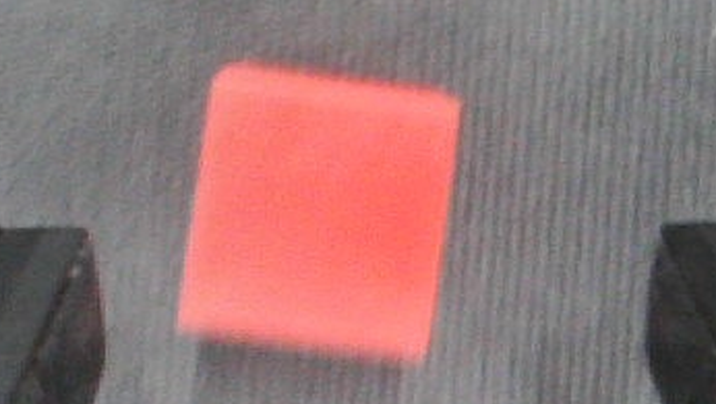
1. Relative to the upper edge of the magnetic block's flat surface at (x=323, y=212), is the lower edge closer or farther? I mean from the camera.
farther
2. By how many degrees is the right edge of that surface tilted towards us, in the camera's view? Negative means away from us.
2
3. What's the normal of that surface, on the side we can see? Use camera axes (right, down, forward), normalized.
[-0.01, 0.14, -0.99]
